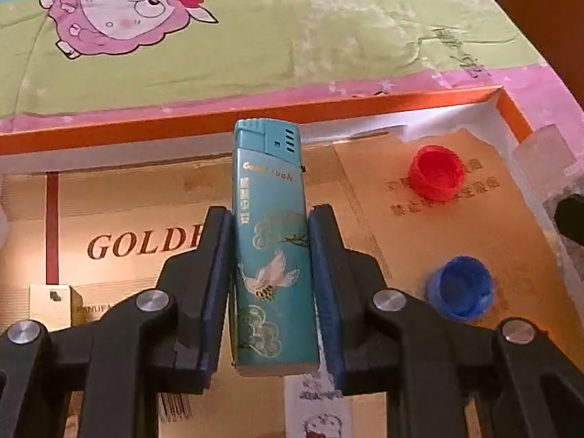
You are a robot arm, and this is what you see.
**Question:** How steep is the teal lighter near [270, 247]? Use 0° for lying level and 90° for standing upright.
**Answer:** 2°

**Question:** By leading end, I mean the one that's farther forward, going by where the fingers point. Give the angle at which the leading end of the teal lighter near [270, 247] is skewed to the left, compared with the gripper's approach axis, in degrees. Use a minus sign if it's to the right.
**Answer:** 1

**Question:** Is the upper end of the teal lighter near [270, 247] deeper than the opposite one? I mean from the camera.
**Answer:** Yes

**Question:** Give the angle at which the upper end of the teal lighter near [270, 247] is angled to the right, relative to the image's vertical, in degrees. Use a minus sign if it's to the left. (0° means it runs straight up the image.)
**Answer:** -1

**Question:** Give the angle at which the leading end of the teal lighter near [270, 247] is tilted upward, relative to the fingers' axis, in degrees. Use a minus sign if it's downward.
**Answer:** 30

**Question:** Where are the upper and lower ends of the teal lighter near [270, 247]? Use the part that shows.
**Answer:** [269, 117] and [273, 376]

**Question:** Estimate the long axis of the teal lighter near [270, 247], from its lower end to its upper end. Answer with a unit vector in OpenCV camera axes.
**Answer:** [-0.04, -0.87, 0.49]

